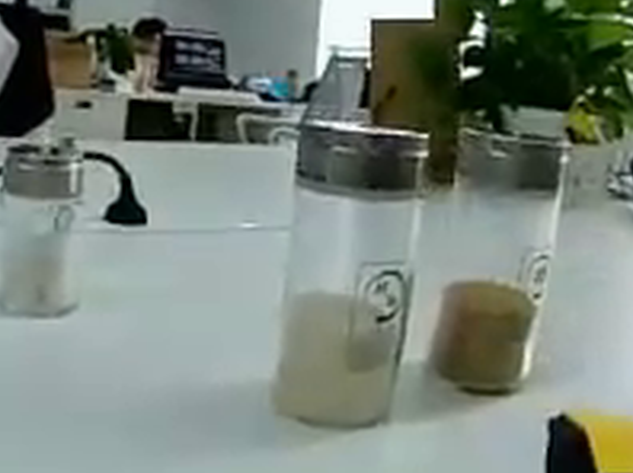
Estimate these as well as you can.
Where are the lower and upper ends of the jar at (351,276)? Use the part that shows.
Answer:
(327,425) and (369,125)
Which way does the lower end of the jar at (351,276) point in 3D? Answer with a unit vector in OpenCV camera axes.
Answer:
[-0.11, 0.97, 0.21]
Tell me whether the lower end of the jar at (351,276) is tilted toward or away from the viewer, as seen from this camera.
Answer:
Away.
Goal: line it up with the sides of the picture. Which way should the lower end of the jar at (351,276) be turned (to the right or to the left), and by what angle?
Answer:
Turn it 8 deg right.
